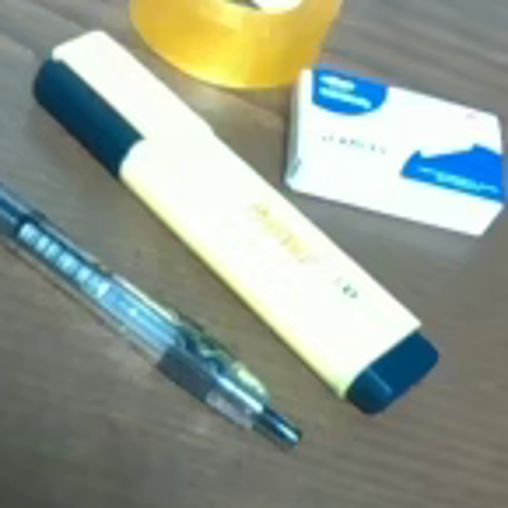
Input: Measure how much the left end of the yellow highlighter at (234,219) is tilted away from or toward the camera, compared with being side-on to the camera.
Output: 17° away
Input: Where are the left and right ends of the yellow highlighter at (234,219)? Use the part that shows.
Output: (57,46) and (410,390)
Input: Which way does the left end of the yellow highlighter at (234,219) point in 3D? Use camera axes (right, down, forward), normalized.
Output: [-0.69, -0.68, 0.25]
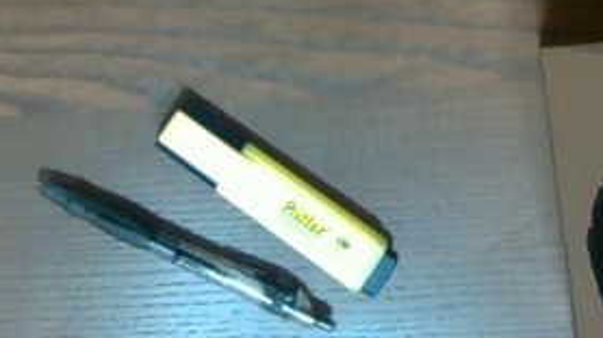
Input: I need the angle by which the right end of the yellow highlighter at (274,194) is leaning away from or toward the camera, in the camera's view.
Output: 9° away
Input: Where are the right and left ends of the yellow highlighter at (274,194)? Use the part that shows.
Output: (386,280) and (170,114)
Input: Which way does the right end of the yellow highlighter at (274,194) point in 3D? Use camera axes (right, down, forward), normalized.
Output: [0.80, 0.58, 0.16]
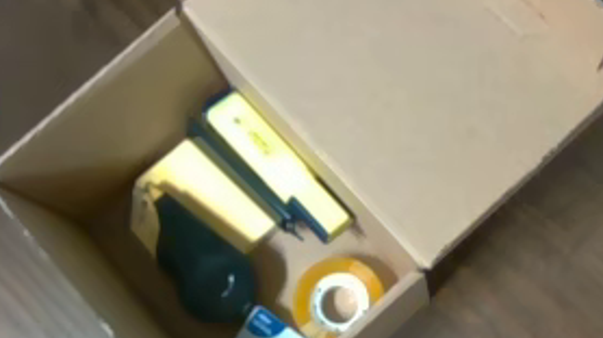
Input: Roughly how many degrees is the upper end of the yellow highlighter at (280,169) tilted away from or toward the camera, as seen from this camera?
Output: 21° away
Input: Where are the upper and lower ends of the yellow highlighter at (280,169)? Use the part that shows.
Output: (216,100) and (340,233)
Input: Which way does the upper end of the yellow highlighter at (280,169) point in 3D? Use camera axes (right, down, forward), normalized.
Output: [-0.64, -0.69, 0.33]
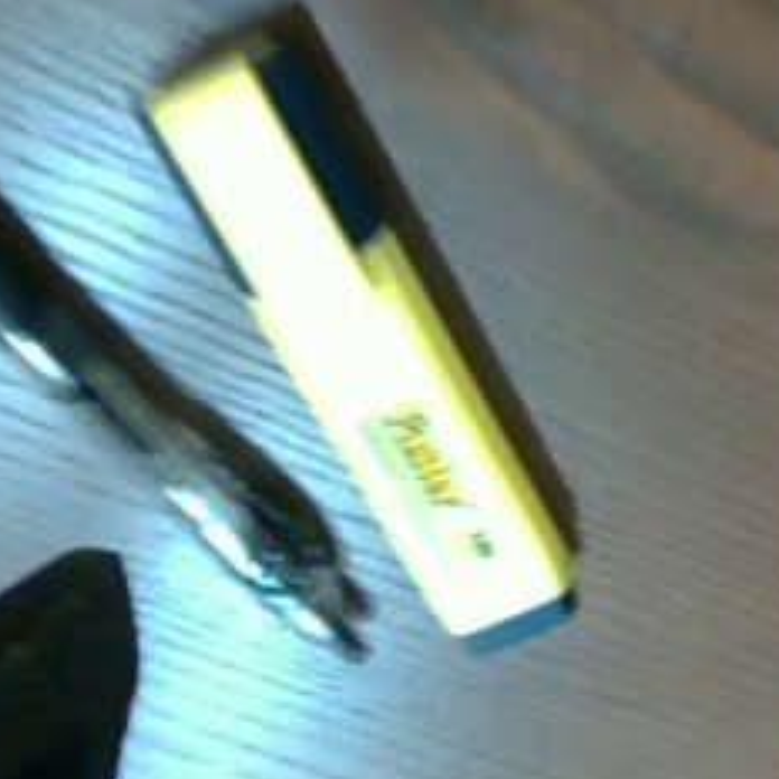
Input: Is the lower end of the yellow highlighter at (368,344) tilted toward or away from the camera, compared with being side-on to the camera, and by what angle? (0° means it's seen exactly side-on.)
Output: 28° away
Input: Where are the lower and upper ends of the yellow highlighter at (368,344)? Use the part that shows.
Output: (529,640) and (211,52)
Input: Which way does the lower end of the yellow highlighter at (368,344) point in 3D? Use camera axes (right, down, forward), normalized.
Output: [0.43, 0.77, 0.47]
